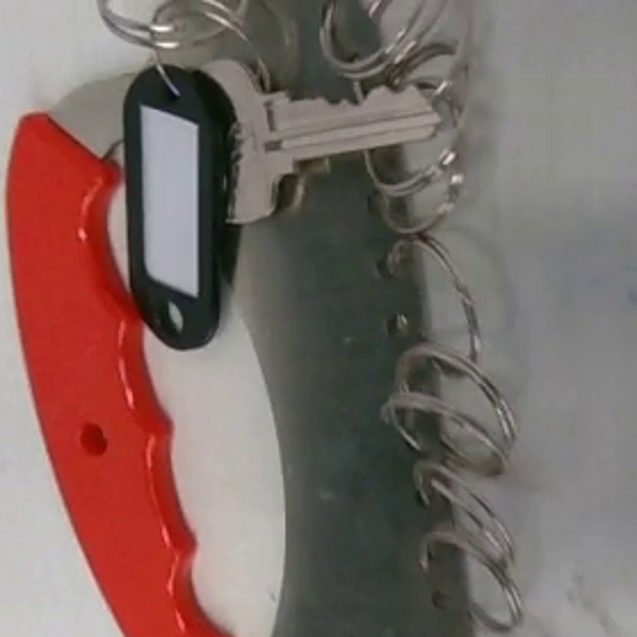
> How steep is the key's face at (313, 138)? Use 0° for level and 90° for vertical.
3°
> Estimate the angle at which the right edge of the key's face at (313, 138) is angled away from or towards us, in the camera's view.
28° towards
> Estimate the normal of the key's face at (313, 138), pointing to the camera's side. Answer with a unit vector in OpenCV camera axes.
(-0.46, 0.16, -0.87)
